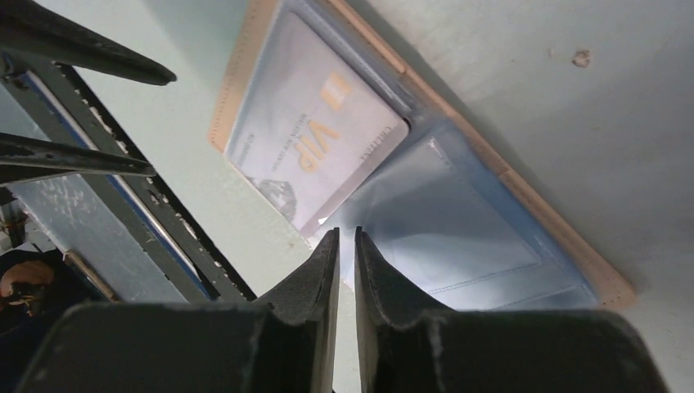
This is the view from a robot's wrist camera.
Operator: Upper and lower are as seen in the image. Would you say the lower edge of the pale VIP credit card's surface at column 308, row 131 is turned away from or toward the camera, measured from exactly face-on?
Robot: Away from the camera
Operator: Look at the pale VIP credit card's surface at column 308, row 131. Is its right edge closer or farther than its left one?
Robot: Closer
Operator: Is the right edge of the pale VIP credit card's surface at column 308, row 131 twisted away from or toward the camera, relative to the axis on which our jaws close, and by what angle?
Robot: Toward the camera by 34°
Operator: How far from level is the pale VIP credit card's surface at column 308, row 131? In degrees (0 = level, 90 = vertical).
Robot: 3°
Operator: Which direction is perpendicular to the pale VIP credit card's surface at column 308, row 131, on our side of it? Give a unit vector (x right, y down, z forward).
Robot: [-0.57, 0.47, -0.67]
